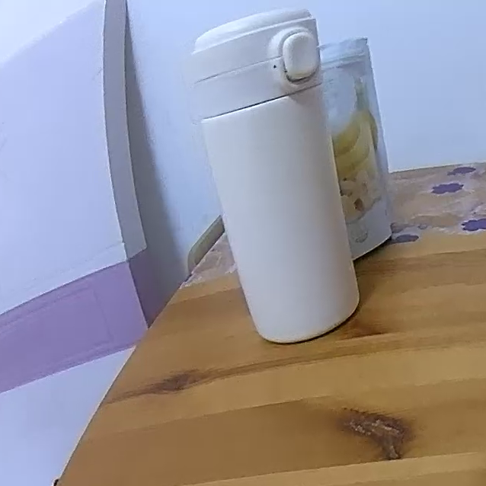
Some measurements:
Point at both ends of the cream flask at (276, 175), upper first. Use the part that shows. (249, 16) and (318, 337)
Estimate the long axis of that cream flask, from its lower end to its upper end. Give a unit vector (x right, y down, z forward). [-0.32, -0.88, -0.35]
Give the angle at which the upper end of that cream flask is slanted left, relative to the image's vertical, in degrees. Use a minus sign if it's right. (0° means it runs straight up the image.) 12
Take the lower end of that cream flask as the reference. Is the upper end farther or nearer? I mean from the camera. nearer
